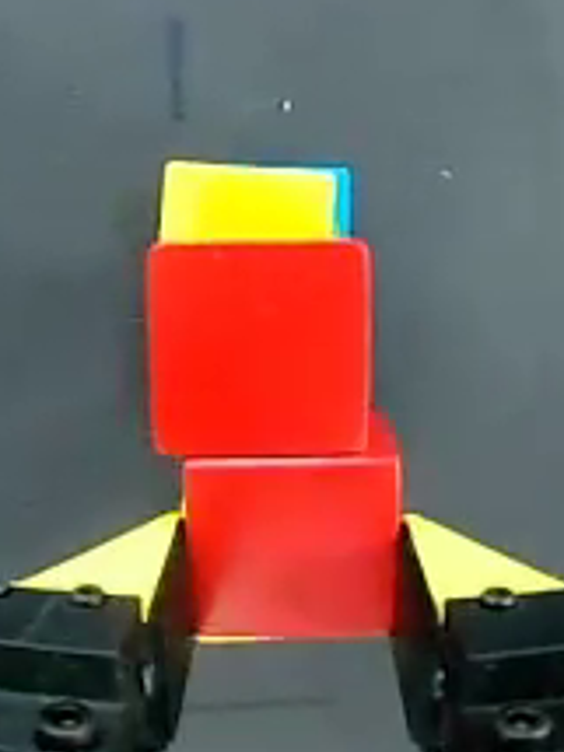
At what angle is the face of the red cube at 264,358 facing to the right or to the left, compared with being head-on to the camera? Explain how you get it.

Normal (right, down, forward): (0.04, 0.27, -0.96)
Result: 1 deg to the right

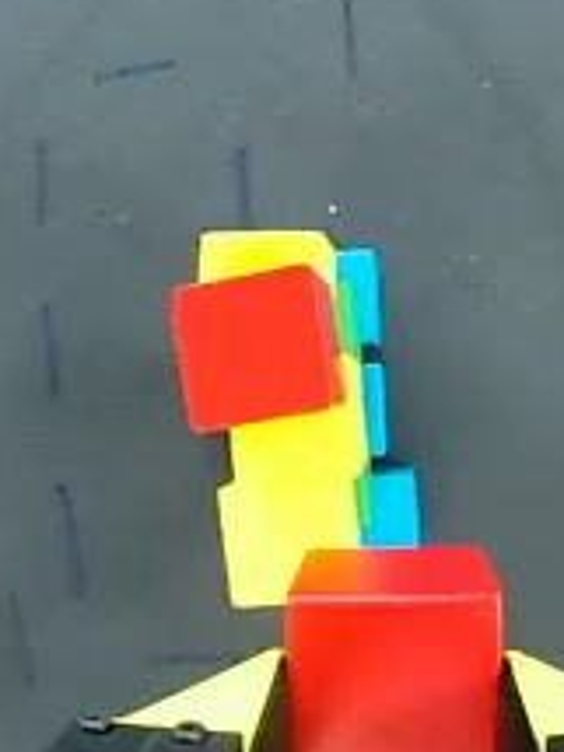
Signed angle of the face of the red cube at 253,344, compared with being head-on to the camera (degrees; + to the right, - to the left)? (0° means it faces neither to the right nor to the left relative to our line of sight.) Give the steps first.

Normal (right, down, forward): (-0.18, -0.07, -0.98)
Result: -12

